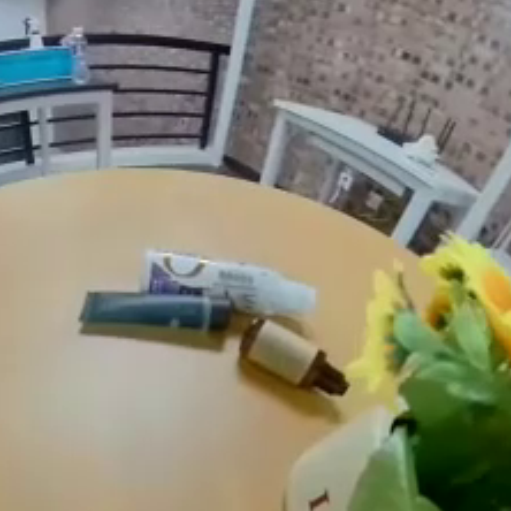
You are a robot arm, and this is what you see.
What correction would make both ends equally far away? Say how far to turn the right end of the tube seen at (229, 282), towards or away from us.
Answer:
Turn it towards us by 13 degrees.
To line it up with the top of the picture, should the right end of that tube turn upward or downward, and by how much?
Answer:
Turn it upward by 13 degrees.
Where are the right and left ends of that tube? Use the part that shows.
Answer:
(314, 305) and (144, 266)
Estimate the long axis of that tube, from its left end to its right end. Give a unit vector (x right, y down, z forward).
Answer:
[0.93, 0.24, 0.26]
